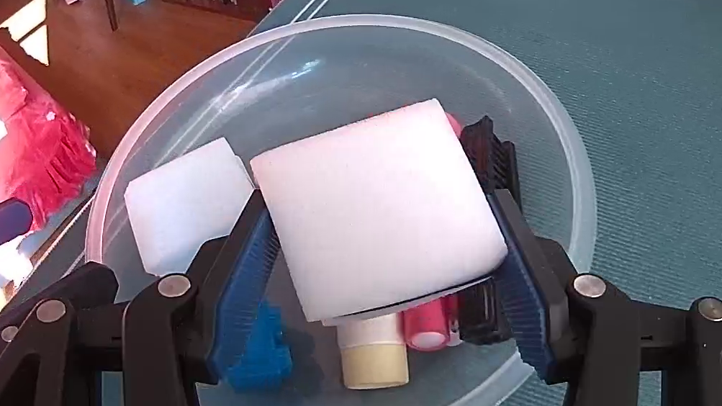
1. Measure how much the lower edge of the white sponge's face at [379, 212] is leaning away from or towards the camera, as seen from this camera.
towards the camera by 18 deg
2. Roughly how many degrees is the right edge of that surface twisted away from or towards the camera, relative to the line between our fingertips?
towards the camera by 8 deg
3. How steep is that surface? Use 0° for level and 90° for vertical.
13 deg
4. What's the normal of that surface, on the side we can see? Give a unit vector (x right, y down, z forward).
[-0.17, -0.33, -0.93]
